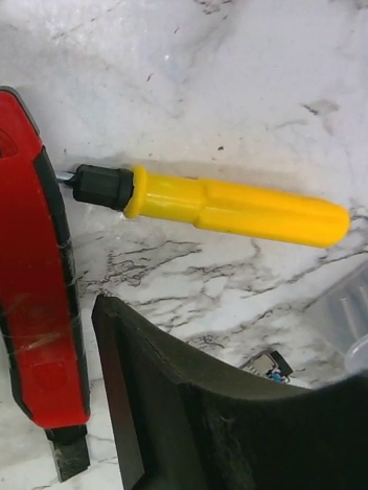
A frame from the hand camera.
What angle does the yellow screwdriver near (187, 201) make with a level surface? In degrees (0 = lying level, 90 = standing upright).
5 degrees.
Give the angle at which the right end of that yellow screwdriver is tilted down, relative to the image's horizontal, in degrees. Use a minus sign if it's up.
10
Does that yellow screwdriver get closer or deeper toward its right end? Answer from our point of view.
Deeper.
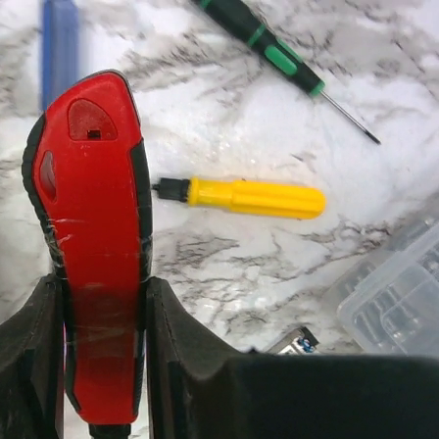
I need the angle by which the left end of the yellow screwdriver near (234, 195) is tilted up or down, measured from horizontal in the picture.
Up by 6 degrees.
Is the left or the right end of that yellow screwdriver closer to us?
Left.
